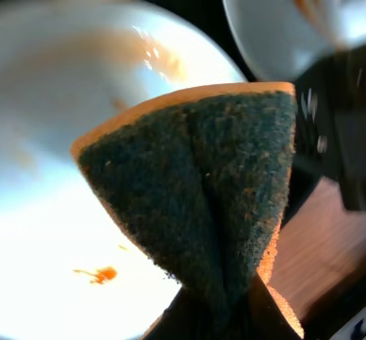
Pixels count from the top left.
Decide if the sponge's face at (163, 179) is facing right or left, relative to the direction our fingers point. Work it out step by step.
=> Normal (right, down, forward): (0.01, 0.01, -1.00)
Fingers: (0.12, -0.44, 0.89)
Result: right
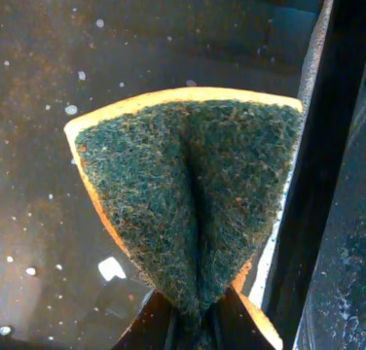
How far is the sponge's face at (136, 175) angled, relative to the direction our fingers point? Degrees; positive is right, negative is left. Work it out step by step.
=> Normal (right, down, forward): (-0.06, 0.01, -1.00)
Fingers: (0.03, -0.44, 0.90)
Result: -2
